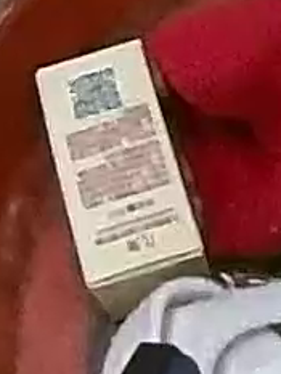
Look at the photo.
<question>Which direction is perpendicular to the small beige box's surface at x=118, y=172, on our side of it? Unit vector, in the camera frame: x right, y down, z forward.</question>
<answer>(-0.23, -0.40, -0.89)</answer>
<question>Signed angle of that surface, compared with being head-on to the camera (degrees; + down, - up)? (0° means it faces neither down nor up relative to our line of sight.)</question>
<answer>-25</answer>
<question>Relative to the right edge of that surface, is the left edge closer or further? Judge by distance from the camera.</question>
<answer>Further.</answer>
